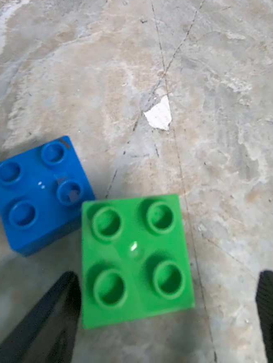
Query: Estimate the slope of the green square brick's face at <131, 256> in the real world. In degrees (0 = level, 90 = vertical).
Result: 3°
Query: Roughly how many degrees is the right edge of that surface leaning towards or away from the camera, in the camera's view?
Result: 4° away
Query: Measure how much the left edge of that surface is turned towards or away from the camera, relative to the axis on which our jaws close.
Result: 11° towards
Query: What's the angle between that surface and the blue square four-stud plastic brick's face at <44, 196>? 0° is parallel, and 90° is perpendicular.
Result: 3°
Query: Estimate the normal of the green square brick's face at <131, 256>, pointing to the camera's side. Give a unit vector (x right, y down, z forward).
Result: x=0.09, y=-0.25, z=-0.96
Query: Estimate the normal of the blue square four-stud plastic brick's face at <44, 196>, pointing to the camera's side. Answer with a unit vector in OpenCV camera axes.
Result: x=0.13, y=-0.27, z=-0.96
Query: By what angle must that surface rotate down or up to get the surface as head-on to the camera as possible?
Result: turn it 13° down
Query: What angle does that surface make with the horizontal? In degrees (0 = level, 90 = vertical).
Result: 3°
